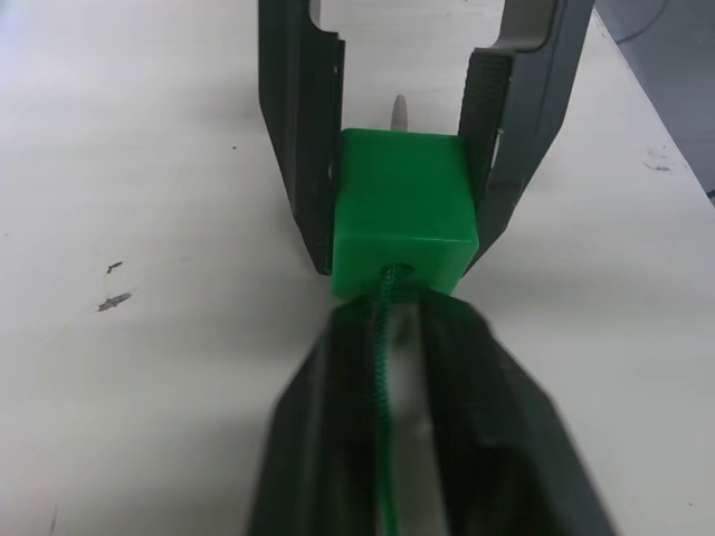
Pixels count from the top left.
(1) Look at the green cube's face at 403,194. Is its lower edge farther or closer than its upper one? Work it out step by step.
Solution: Normal (right, down, forward): [0.06, -0.44, -0.90]
Result: closer
